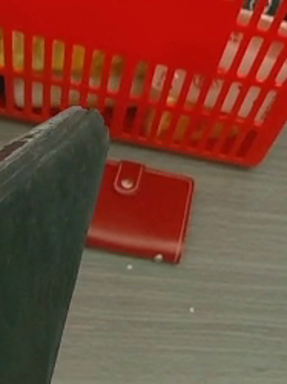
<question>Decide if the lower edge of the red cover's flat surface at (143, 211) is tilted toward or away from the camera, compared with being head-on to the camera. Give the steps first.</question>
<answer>Normal (right, down, forward): x=0.15, y=-0.56, z=-0.81
Result: toward</answer>
